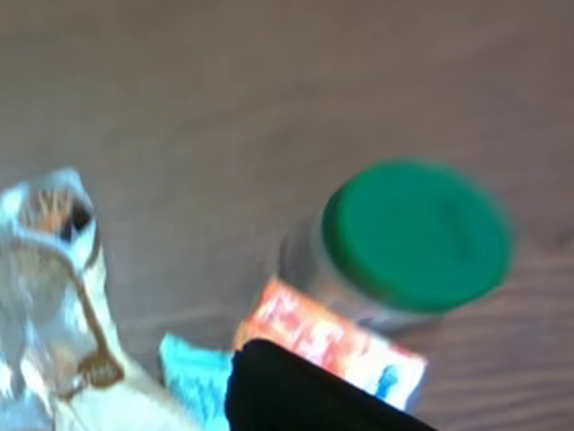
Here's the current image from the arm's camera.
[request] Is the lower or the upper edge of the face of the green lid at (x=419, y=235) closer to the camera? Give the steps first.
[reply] Normal (right, down, forward): [0.22, -0.30, -0.93]
Result: Lower.
